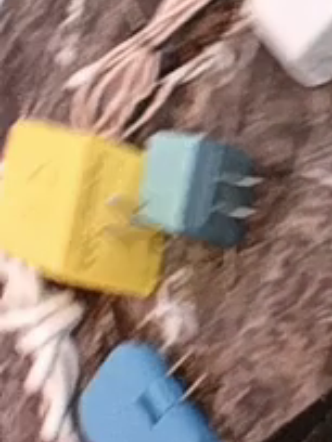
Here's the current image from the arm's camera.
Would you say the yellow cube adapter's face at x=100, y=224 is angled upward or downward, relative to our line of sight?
Down.

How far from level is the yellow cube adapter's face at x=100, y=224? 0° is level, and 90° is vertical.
88 degrees.

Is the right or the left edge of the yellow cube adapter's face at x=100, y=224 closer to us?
Left.

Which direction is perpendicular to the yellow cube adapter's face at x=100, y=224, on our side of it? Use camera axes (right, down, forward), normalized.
[0.68, 0.14, -0.72]

